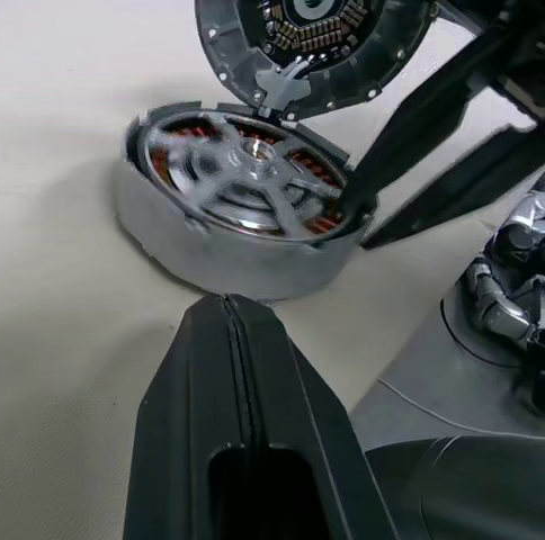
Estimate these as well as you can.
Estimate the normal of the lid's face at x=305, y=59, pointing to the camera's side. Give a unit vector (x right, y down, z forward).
[-0.28, 0.71, -0.65]

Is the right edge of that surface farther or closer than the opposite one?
closer

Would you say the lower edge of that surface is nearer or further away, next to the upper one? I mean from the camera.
further away

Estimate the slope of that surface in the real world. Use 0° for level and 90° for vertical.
82°

